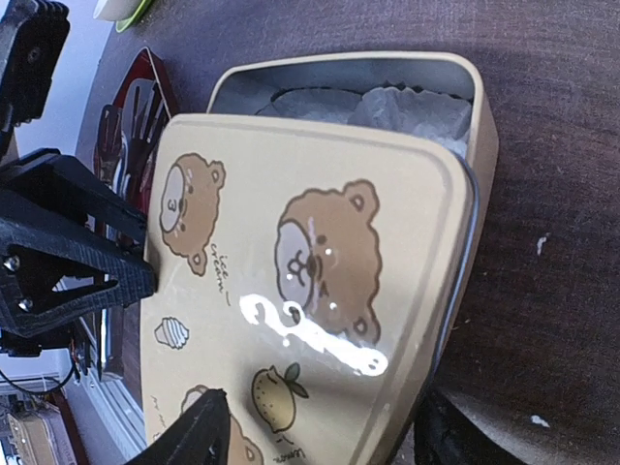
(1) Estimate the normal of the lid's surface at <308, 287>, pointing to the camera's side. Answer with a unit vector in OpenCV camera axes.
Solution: x=-0.58, y=-0.04, z=-0.81
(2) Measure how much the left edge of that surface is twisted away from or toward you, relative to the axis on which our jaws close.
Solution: 34° away
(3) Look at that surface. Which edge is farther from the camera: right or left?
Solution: Left
